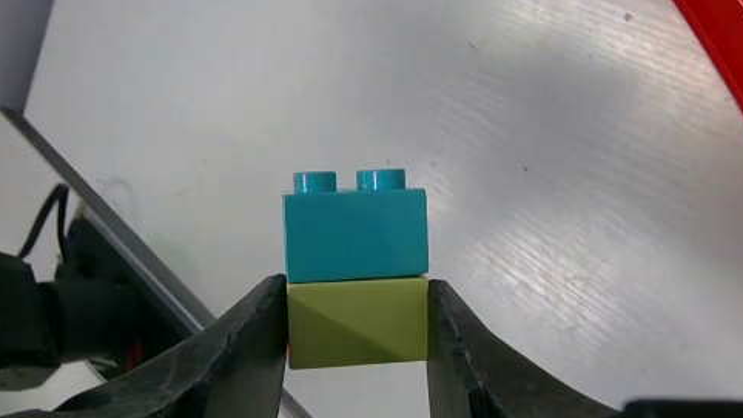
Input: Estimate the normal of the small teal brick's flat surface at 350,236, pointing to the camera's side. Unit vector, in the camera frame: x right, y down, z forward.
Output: (0.10, -0.01, -0.99)
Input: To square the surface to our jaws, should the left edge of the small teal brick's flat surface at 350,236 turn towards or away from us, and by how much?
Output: turn it away from us by 7 deg
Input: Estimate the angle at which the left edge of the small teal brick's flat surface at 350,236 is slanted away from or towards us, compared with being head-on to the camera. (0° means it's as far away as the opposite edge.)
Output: towards by 4 deg
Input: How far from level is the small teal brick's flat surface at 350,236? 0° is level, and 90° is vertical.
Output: 42 deg
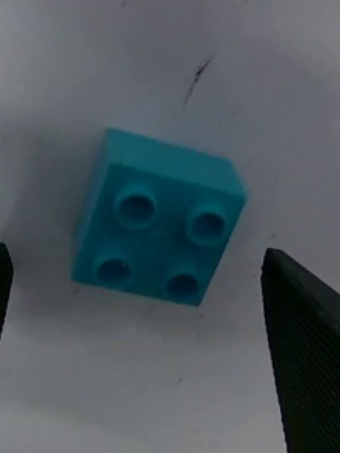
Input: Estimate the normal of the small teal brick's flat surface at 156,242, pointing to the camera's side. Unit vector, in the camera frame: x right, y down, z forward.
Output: (0.07, 0.49, -0.87)
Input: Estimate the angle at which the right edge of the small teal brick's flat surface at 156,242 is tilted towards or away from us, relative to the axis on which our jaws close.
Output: away by 4 deg
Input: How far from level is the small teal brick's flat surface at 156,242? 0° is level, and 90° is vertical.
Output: 2 deg
